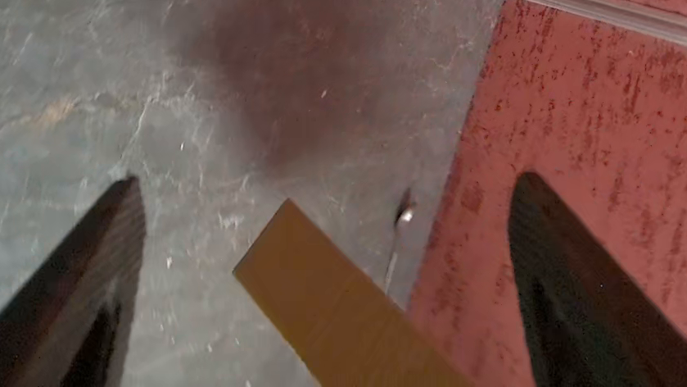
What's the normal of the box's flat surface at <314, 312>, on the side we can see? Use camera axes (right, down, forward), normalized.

x=-0.18, y=-0.30, z=-0.94

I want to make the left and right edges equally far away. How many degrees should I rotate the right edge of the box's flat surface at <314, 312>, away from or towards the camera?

Turn it 13 deg away from the camera.

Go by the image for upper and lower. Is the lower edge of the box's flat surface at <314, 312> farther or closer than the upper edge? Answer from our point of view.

Closer.

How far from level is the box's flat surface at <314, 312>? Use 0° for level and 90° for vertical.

83 deg.

